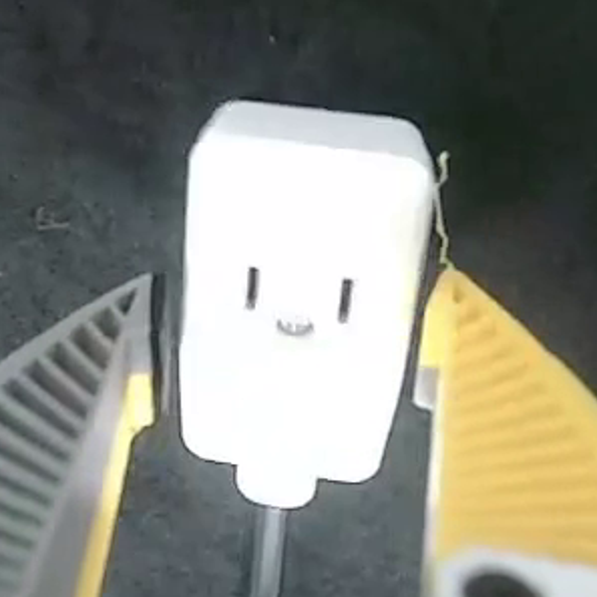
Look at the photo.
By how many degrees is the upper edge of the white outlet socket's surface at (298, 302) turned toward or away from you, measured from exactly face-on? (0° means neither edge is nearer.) 29° toward
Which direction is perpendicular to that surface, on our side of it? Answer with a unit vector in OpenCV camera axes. x=-0.04, y=0.49, z=-0.87
